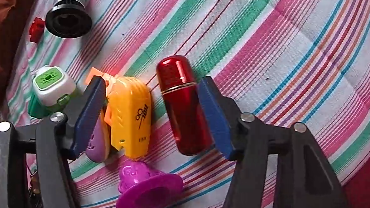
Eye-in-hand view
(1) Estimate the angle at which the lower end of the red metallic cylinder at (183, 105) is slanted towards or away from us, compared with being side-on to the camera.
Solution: 0°
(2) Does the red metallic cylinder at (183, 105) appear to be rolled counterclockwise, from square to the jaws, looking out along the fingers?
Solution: Yes
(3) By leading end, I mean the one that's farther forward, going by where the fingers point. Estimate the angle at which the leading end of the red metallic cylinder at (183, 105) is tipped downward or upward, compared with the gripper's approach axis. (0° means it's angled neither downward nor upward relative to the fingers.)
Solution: 49° up
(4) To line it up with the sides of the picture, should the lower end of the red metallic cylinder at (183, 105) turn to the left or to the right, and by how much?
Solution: Turn it 14° left
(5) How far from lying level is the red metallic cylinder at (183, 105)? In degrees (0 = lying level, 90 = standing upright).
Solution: 1°
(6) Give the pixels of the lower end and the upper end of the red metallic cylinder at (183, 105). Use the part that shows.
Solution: (194, 154) and (171, 56)
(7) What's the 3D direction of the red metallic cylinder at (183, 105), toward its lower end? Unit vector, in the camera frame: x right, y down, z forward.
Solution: (0.24, 0.97, -0.01)
